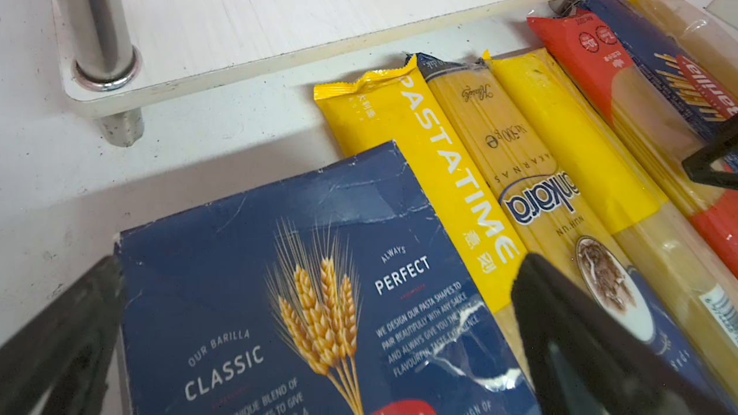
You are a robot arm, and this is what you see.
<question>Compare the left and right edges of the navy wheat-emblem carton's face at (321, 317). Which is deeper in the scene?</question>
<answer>the right edge</answer>
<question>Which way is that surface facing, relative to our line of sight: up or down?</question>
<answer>up</answer>
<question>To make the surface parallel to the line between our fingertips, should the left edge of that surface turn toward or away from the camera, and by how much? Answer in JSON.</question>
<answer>{"turn": "away", "degrees": 12}</answer>
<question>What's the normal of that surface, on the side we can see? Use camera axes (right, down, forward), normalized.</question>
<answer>[0.31, -0.37, -0.87]</answer>
